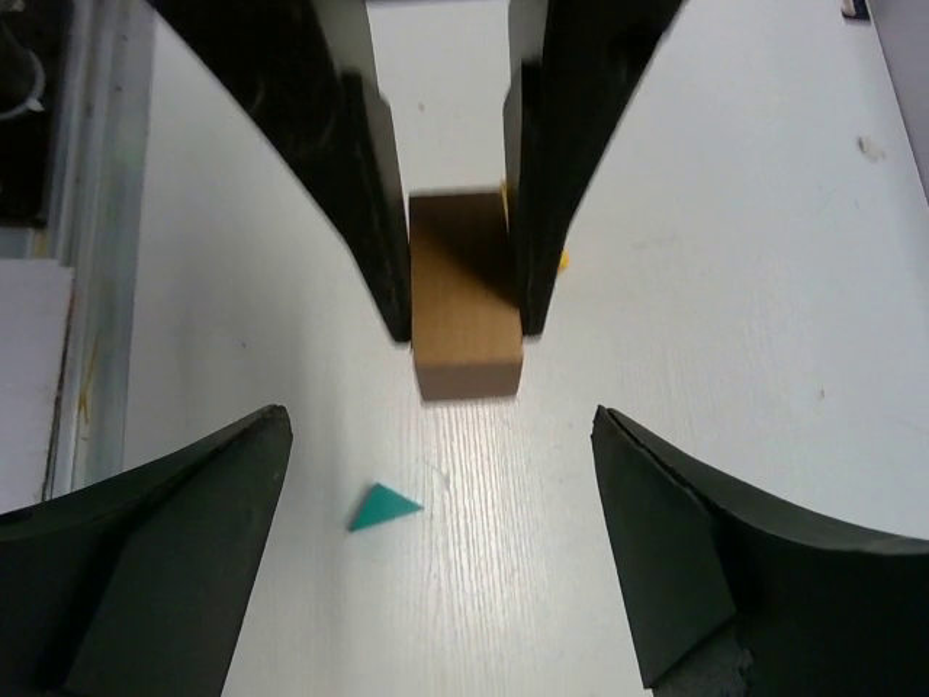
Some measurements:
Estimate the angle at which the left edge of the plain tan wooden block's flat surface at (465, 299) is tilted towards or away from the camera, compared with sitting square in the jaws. towards by 3 deg
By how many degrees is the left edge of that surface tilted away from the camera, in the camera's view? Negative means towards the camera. -3
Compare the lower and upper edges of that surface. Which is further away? upper
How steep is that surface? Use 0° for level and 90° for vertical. 11 deg
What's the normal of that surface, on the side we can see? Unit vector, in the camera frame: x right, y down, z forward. x=0.05, y=-0.39, z=-0.92
